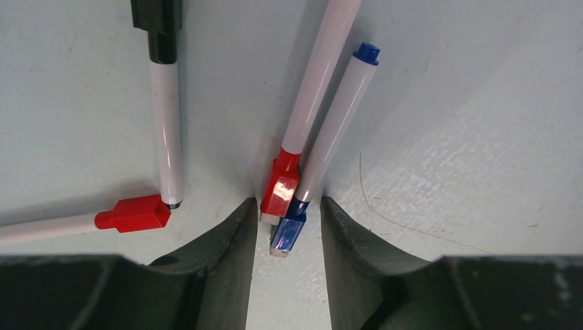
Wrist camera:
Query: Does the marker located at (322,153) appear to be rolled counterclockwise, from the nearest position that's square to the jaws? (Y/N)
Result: N
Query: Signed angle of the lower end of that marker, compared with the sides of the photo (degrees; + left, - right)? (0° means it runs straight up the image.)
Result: 24
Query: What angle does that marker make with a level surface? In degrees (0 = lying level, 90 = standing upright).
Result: 4 degrees
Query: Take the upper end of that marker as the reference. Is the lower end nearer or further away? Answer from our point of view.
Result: further away
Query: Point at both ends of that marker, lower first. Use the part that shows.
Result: (276,257) and (370,44)
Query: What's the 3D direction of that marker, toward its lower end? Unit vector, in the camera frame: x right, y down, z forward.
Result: (-0.31, 0.81, 0.50)
